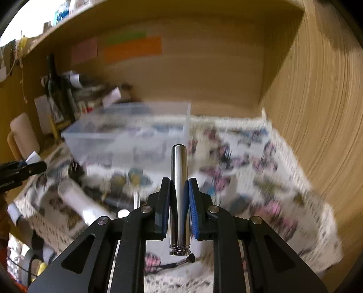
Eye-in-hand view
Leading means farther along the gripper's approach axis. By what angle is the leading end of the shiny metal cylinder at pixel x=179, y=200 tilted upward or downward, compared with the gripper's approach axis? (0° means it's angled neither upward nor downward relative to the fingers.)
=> upward by 38 deg
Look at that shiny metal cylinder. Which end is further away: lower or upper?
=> the upper end
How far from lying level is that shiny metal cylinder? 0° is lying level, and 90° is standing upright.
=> 16 deg
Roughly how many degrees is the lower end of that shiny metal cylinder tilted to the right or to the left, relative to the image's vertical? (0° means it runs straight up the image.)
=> to the right by 1 deg
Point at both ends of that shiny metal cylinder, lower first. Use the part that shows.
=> x=180, y=255 and x=179, y=144
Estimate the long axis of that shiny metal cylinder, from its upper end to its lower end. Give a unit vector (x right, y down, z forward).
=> (0.02, 0.78, -0.62)
